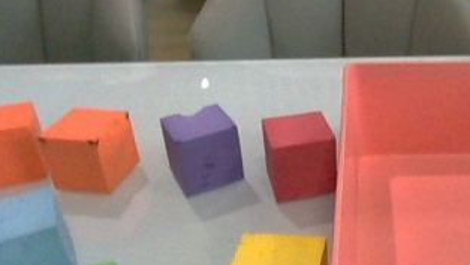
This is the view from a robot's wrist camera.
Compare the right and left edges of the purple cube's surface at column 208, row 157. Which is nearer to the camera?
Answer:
the left edge
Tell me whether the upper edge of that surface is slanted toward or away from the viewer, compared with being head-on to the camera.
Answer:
toward the viewer
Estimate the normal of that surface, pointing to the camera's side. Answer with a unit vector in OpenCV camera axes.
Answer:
x=0.33, y=0.43, z=-0.84
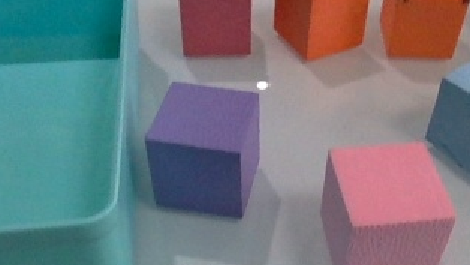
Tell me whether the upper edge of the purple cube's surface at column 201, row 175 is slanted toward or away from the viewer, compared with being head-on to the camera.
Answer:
toward the viewer
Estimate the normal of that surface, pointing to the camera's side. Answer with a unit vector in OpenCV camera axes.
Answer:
x=-0.20, y=0.66, z=-0.73
